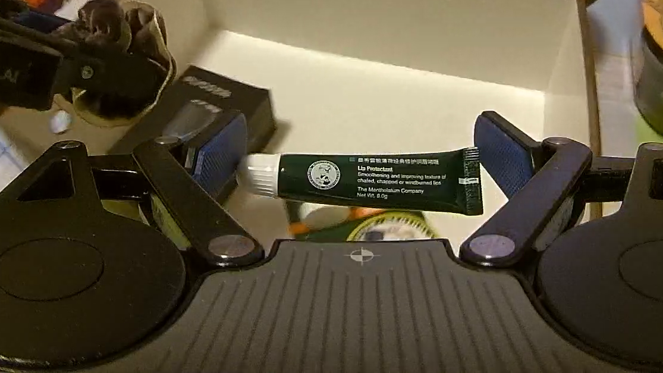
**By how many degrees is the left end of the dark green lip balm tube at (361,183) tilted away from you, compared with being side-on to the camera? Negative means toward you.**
1

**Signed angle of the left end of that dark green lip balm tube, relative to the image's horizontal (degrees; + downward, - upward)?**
-2

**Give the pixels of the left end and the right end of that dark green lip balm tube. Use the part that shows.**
(239,174) and (482,183)

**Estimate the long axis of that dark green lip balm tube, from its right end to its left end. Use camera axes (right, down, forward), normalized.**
[-1.00, -0.05, 0.08]

